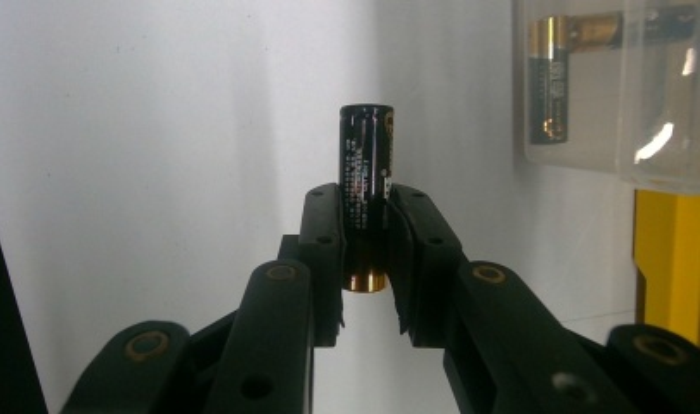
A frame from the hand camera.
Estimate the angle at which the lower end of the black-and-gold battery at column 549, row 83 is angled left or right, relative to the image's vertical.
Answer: 2 degrees left.
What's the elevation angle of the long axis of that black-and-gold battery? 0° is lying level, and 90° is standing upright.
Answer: 0 degrees.
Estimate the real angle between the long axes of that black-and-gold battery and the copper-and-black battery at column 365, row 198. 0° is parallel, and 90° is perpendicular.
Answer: 3 degrees.
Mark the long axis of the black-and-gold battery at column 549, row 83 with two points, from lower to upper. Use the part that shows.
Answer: column 546, row 144 and column 551, row 16
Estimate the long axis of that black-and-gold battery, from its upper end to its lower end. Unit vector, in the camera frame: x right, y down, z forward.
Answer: [0.05, 0.98, 0.19]
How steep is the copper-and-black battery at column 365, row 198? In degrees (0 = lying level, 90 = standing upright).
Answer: 0 degrees.
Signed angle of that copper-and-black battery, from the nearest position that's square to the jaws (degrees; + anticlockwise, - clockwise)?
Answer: 1
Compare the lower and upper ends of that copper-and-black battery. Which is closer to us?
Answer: Upper.
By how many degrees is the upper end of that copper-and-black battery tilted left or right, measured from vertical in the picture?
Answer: 0 degrees.
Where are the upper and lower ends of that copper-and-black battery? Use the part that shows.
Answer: column 365, row 105 and column 365, row 290
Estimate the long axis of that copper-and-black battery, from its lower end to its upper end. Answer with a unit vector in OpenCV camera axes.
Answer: [0.00, -0.98, -0.19]
